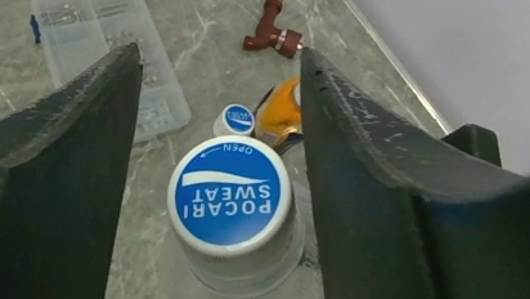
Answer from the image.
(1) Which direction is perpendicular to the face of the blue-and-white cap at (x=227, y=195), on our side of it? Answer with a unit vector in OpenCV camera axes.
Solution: (-0.12, -0.41, -0.91)
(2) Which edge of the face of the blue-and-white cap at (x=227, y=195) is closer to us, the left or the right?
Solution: right
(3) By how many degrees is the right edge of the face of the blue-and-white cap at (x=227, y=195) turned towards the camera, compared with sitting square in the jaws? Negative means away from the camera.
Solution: 9
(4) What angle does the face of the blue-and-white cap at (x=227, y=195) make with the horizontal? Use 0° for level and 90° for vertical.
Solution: 31 degrees
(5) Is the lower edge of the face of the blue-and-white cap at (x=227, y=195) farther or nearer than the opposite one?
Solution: nearer
